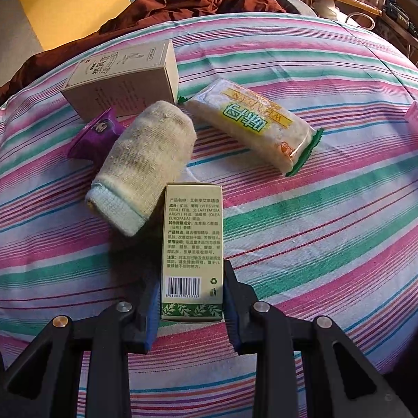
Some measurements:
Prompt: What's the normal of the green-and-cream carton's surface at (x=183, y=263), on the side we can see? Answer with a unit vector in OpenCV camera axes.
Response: [0.04, -0.29, -0.96]

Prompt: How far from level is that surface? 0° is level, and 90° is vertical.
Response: 5 deg

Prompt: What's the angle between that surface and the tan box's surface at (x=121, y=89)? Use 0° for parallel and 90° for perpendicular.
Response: 88 deg

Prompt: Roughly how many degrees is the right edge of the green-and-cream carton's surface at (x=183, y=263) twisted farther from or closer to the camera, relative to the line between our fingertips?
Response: 2 deg closer

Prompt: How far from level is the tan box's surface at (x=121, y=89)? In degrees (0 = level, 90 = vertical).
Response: 89 deg

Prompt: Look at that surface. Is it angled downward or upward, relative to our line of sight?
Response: down

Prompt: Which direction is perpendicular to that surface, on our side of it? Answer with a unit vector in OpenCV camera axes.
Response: [0.00, 0.94, -0.33]

